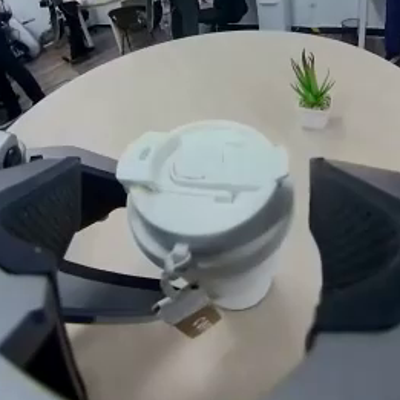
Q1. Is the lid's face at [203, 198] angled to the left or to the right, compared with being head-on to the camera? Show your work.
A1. Normal (right, down, forward): [-0.15, -0.51, -0.85]
Result: left

